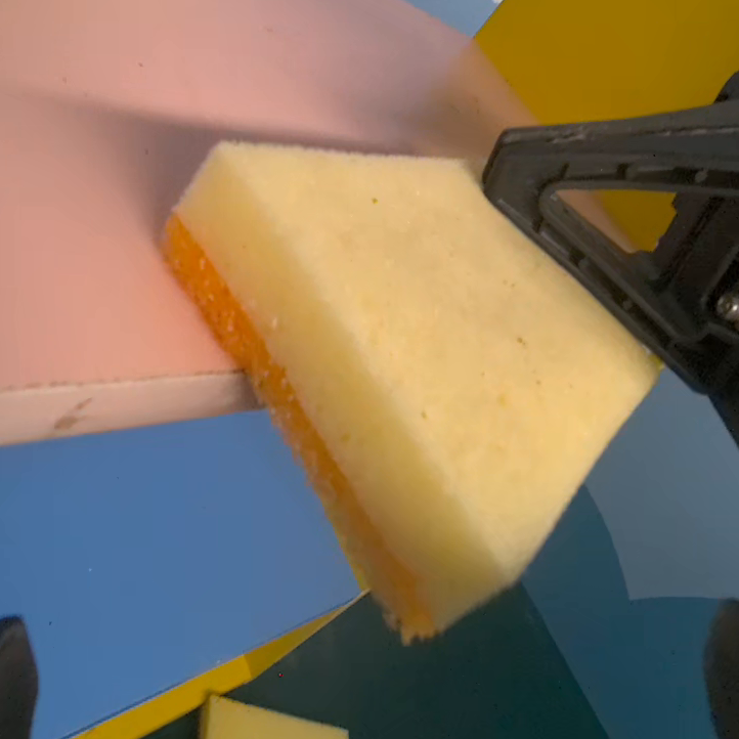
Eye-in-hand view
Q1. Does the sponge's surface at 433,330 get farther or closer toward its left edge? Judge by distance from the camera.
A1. Closer.

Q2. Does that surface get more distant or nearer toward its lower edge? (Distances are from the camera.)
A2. Nearer.

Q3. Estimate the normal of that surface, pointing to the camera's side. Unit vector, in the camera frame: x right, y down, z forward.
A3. (0.60, -0.53, -0.60)

